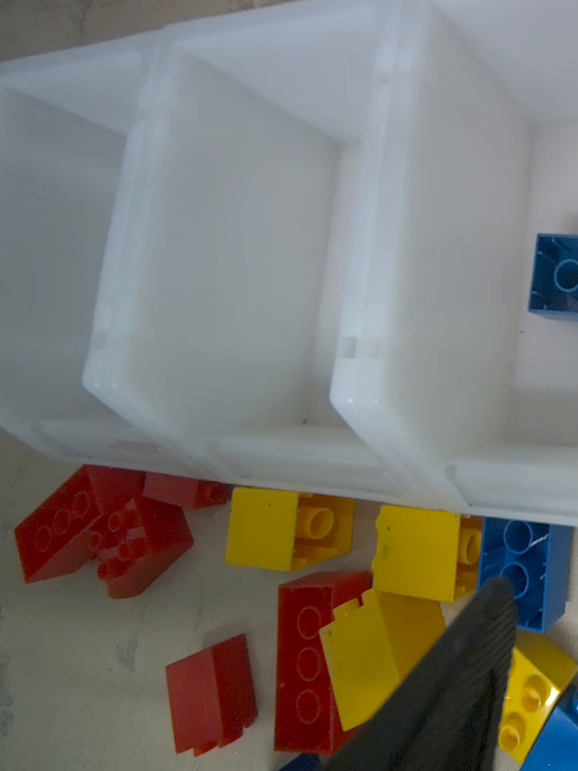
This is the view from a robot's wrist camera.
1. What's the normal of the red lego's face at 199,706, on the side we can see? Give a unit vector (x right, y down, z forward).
[-0.76, -0.08, -0.65]
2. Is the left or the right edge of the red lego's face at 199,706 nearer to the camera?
The right edge
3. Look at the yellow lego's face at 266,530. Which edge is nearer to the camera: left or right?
The right edge
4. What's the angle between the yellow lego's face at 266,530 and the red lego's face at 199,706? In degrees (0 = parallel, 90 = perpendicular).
2°
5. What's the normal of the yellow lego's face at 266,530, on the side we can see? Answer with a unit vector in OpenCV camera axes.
[-0.77, -0.05, -0.64]
